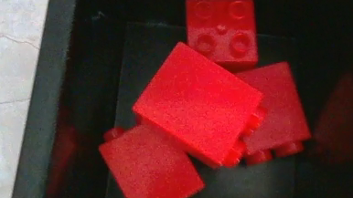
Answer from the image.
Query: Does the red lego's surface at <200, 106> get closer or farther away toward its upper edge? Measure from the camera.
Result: Farther away
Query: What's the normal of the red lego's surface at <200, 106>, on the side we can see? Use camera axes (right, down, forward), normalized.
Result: x=-0.04, y=-0.26, z=-0.96
